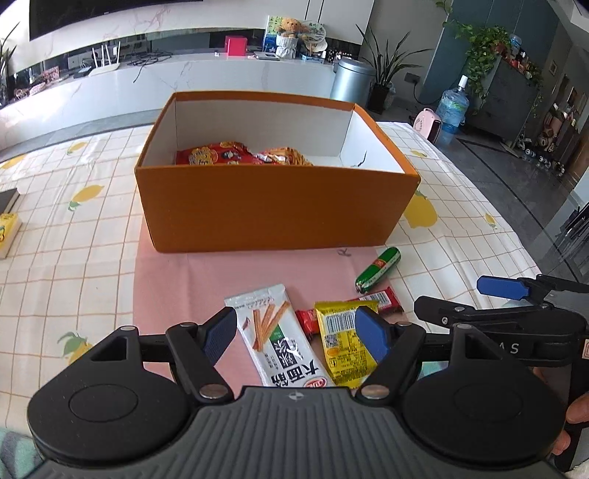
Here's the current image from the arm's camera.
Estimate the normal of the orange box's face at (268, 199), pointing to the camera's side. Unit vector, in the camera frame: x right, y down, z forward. (0.18, 0.75, -0.64)
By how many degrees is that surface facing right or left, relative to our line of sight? 9 deg right
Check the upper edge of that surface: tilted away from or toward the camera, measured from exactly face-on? toward
